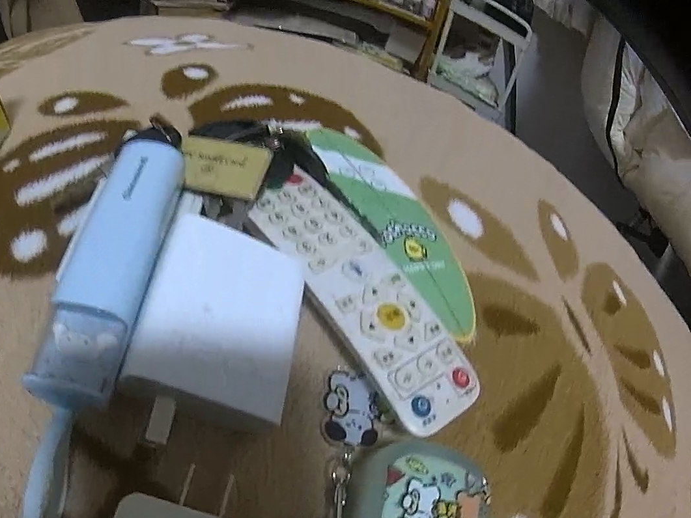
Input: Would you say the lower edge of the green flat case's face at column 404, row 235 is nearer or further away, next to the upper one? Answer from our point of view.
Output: nearer
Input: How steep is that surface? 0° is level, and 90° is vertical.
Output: 2 degrees
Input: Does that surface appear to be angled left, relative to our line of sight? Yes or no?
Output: no
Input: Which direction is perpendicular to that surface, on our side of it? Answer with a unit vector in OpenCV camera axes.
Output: (0.30, -0.63, -0.72)
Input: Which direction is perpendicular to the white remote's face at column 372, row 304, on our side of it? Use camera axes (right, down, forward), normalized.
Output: (0.25, -0.62, -0.75)
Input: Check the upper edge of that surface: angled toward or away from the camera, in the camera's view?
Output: away
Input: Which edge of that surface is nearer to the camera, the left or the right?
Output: left
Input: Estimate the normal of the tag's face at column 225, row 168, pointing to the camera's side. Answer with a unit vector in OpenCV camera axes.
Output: (0.17, -0.44, -0.88)
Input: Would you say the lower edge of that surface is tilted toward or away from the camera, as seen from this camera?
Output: toward
